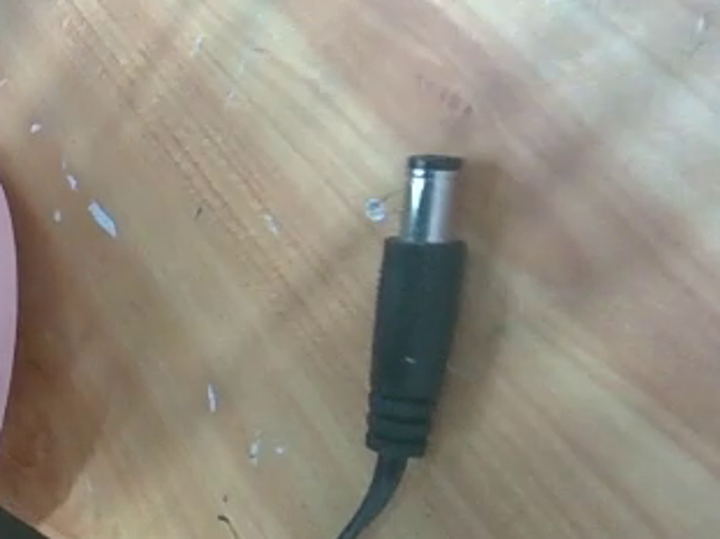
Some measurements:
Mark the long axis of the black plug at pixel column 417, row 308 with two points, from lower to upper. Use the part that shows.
column 400, row 459 and column 434, row 155
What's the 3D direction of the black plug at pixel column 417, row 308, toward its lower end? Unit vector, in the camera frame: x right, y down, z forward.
x=-0.08, y=0.99, z=0.13
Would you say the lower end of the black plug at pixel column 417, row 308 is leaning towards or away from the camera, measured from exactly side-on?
Away
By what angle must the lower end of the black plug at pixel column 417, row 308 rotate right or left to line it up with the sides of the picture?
Turn it 6 deg right
